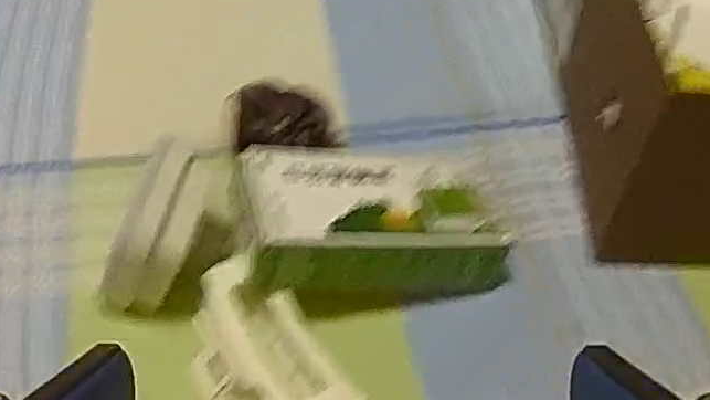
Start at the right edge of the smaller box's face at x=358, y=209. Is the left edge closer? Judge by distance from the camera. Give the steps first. Normal (right, down, forward): (0.29, -0.71, -0.65)
Result: Yes
